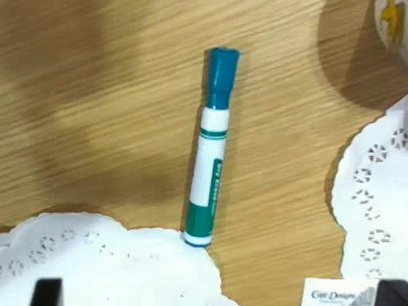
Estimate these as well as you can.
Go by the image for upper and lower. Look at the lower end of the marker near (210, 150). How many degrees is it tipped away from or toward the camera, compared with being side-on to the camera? away by 17 deg
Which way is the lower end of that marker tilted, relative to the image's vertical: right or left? left
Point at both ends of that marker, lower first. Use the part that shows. (195, 246) and (226, 48)
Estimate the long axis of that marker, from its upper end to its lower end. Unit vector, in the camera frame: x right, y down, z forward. (-0.13, 0.95, 0.30)
